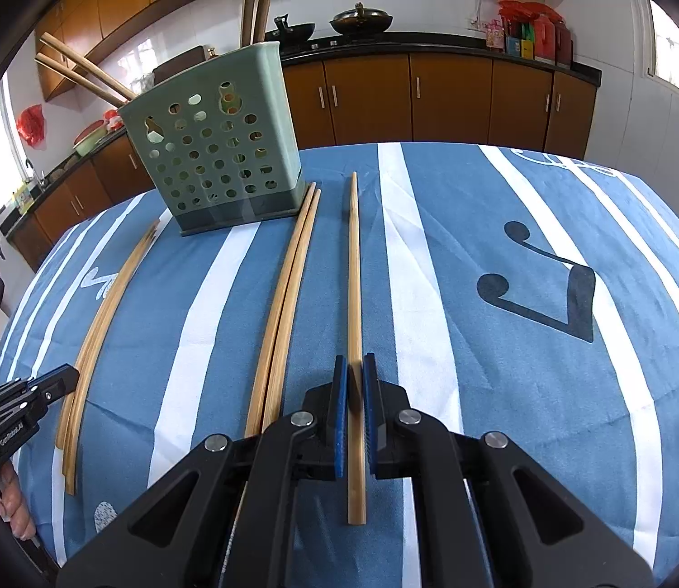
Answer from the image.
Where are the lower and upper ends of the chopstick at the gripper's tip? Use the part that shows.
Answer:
(357, 524) and (353, 172)
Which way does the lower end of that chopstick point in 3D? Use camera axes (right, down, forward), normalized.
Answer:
x=-0.03, y=0.77, z=-0.64
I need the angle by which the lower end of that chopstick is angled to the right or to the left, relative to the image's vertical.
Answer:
1° right.
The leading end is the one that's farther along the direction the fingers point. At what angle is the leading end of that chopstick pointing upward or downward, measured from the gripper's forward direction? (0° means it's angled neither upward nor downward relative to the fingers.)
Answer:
35° up.
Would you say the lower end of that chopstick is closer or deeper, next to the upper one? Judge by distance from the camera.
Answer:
Closer.
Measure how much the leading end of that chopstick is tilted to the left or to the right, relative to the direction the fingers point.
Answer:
1° left.
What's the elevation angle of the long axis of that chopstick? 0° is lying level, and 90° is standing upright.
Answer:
0°.
